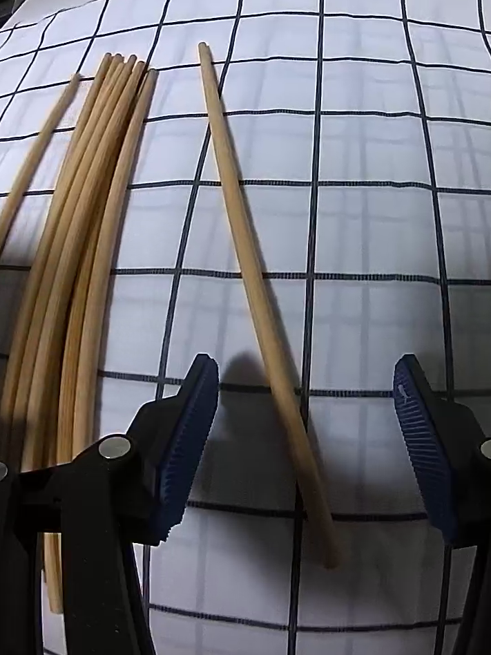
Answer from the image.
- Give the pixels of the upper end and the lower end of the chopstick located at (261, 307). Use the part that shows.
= (201, 42) and (335, 567)
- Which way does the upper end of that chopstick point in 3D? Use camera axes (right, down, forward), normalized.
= [-0.22, -0.92, 0.32]
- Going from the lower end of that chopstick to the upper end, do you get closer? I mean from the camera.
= no
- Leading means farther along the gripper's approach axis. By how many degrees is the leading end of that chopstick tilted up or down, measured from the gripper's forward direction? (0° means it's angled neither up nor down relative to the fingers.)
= 50 deg up
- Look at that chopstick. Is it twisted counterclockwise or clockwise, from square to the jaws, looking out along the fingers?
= counterclockwise
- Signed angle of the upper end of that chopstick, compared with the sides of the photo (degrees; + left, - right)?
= 14
